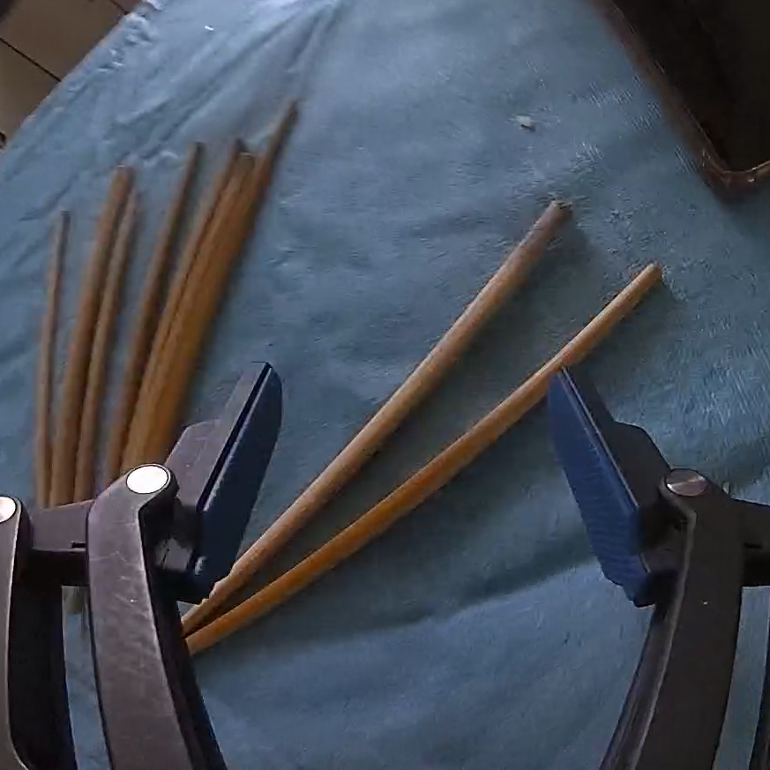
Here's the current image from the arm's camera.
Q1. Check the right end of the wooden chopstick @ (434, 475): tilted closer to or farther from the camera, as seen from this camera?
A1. closer

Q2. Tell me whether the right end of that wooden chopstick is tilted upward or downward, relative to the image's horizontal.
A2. up

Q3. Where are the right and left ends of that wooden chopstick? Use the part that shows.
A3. (655, 265) and (188, 647)

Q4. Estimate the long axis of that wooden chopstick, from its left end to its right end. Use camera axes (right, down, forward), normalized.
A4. x=0.70, y=-0.65, z=-0.29

